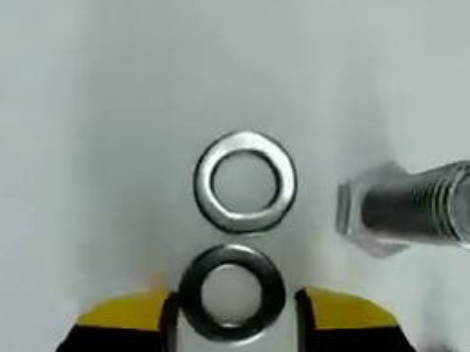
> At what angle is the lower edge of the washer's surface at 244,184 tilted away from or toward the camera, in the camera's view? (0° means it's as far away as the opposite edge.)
toward the camera by 5°
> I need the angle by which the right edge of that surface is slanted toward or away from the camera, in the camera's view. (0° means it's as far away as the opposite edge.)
0°
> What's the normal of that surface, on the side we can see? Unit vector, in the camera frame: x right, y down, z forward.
(-0.03, -0.10, -0.99)
